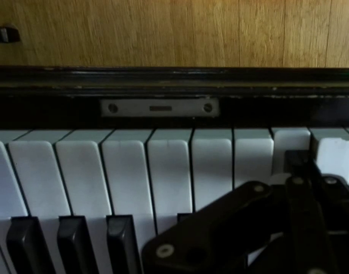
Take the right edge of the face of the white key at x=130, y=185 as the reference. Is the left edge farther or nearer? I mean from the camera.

Farther

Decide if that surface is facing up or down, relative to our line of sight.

Down

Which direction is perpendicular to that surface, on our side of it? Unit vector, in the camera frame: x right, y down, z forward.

x=-0.16, y=0.36, z=-0.92

